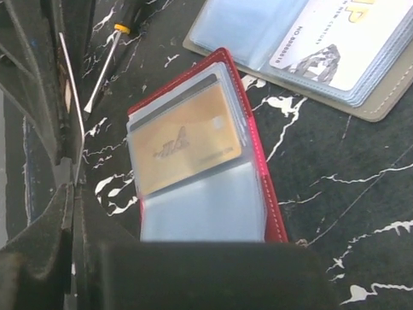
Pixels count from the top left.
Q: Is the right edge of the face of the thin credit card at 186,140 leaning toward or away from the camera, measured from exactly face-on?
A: toward the camera
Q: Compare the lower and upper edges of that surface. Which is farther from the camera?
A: the upper edge
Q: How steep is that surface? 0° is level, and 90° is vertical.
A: 4°
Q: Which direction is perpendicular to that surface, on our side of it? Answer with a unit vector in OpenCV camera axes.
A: x=-0.55, y=-0.19, z=-0.82
